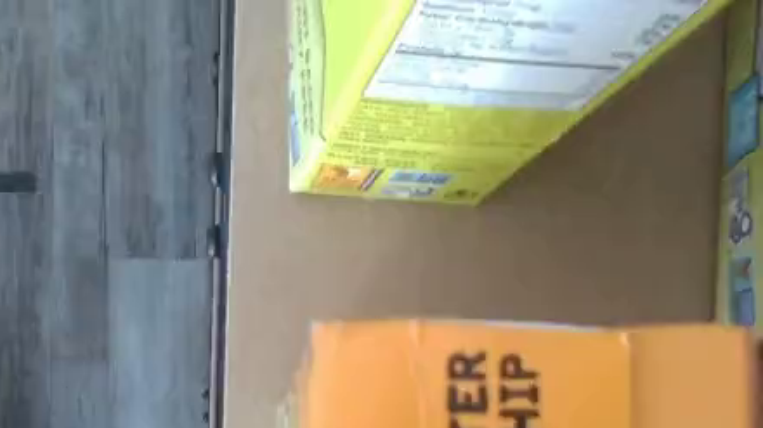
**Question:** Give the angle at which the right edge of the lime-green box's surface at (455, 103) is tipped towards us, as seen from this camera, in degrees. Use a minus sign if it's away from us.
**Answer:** 2

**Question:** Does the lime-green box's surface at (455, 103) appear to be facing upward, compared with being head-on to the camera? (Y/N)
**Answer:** N

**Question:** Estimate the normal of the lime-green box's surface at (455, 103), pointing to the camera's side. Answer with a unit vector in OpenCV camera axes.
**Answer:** x=-0.03, y=0.97, z=-0.25

